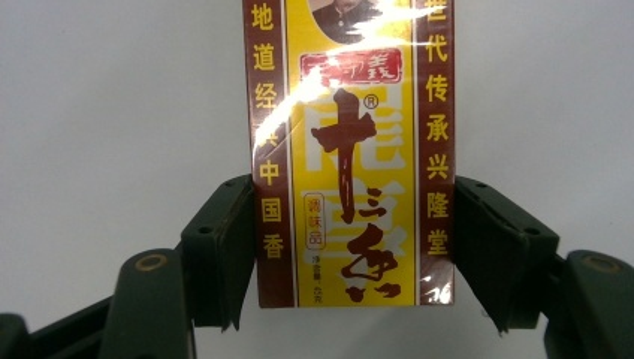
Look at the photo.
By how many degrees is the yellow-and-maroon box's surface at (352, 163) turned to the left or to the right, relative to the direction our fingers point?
3 deg to the left

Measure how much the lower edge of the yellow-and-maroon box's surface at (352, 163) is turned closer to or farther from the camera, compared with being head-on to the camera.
3 deg farther from the camera

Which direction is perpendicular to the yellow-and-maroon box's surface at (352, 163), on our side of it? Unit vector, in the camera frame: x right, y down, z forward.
x=-0.05, y=0.10, z=-0.99

